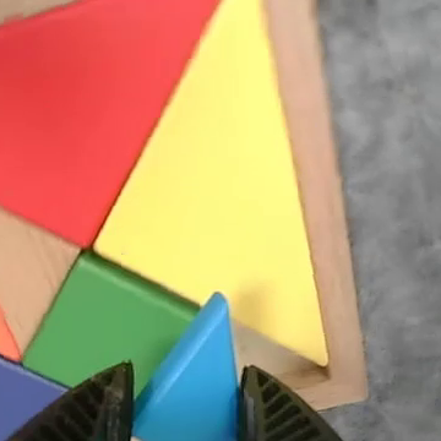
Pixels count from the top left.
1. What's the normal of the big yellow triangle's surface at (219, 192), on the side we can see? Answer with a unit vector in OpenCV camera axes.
[0.17, 0.36, -0.92]
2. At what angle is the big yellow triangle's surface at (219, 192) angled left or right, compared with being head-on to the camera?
10° right
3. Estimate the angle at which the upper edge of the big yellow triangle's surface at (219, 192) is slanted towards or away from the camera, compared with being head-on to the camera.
19° towards the camera
